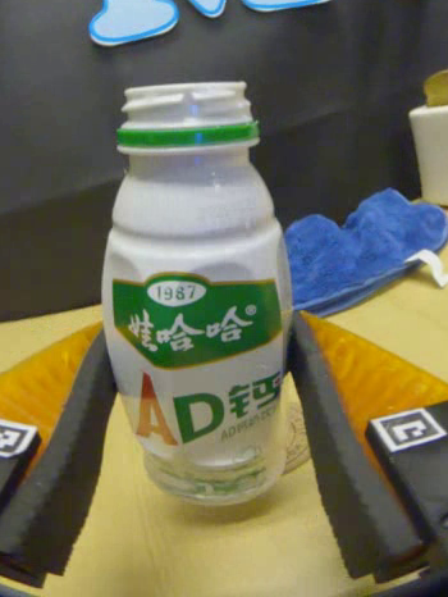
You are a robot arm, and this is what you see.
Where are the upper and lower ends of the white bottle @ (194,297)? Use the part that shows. (188,82) and (203,505)
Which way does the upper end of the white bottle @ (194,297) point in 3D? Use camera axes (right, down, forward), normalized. [-0.01, -0.92, -0.40]
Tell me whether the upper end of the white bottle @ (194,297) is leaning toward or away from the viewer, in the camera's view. Toward the viewer.
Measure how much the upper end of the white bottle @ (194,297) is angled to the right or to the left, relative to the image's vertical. 2° to the left.
